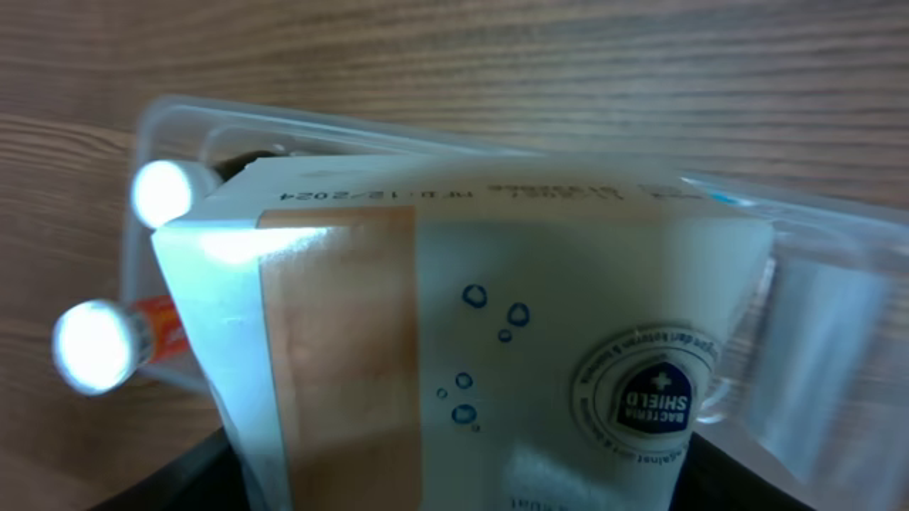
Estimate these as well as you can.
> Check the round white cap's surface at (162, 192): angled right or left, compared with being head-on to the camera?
Left.
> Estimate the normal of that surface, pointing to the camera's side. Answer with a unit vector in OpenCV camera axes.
[-0.25, 0.09, -0.96]
